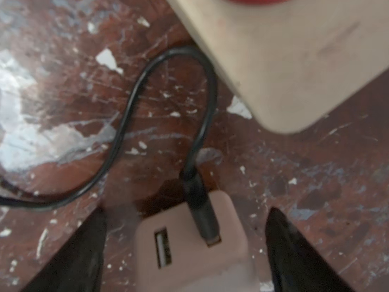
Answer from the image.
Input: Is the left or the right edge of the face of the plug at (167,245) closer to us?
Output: the right edge
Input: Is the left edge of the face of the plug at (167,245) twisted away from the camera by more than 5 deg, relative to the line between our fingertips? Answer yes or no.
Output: yes
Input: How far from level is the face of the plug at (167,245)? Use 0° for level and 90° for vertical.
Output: 83 deg
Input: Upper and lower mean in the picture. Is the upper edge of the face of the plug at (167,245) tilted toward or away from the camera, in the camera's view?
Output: away from the camera
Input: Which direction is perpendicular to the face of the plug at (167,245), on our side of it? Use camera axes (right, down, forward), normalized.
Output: (-0.23, -0.62, -0.75)
